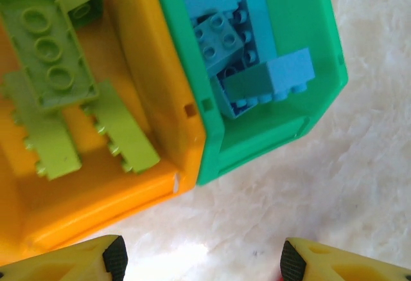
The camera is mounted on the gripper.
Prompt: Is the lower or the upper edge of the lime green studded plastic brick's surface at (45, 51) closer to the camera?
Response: the lower edge

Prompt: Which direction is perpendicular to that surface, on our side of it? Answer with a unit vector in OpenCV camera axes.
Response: x=0.45, y=-0.11, z=-0.88

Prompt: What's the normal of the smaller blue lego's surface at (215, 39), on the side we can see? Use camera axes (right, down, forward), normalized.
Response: x=0.02, y=-0.12, z=-0.99

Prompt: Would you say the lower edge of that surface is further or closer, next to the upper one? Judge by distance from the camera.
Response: closer

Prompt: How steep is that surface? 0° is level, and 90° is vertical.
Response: 24°

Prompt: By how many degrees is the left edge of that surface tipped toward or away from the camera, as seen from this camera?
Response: toward the camera by 4°

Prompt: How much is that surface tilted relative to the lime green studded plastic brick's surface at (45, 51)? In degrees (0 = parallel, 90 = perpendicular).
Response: 26°

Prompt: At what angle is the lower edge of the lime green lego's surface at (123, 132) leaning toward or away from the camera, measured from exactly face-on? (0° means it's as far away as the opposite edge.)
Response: toward the camera by 1°

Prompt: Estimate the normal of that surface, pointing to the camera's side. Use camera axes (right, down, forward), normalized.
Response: x=0.39, y=0.01, z=-0.92

